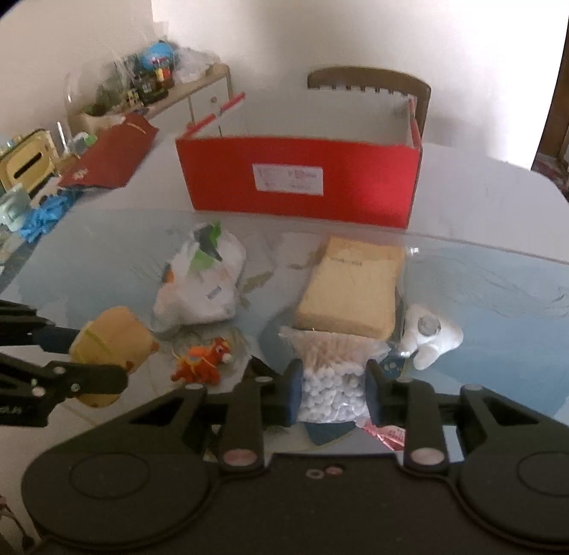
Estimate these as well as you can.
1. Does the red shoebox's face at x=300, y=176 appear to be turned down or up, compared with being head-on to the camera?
Down.
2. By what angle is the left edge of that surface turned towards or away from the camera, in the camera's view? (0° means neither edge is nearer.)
Away from the camera by 17 degrees.
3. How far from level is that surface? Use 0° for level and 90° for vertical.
87 degrees.
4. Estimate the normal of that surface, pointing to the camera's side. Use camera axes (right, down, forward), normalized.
[-0.26, 0.77, -0.59]
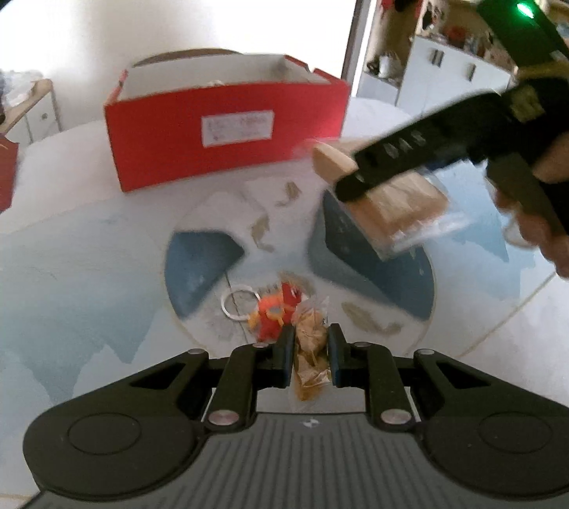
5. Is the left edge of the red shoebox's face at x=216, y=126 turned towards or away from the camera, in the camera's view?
Towards the camera.
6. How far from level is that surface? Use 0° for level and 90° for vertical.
87 degrees.
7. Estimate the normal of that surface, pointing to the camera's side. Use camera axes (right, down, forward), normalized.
[0.38, 0.74, -0.56]
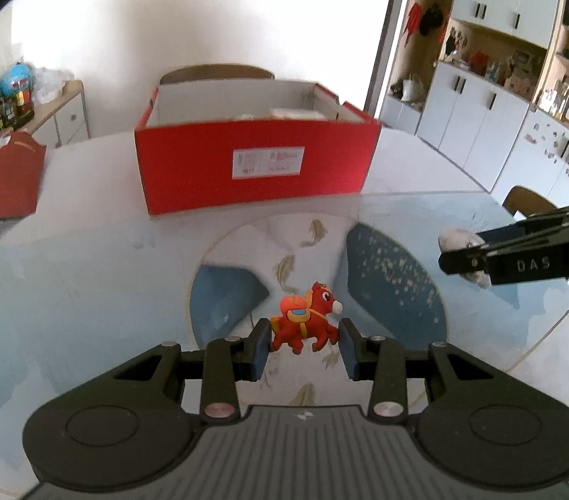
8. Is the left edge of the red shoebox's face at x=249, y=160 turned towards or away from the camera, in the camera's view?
Towards the camera.
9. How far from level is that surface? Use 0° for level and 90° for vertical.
86 degrees.
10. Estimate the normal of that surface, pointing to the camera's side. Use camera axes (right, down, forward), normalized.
[0.29, 0.73, -0.61]
